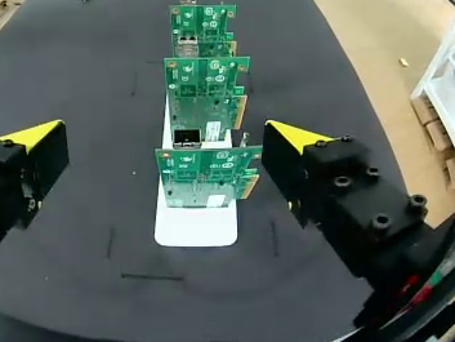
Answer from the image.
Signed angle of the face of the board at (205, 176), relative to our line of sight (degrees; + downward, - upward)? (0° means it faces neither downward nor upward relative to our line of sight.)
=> 66
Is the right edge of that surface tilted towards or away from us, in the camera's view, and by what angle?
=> 5° away
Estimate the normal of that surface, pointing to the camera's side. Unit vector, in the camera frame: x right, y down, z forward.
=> (0.09, 0.91, -0.41)
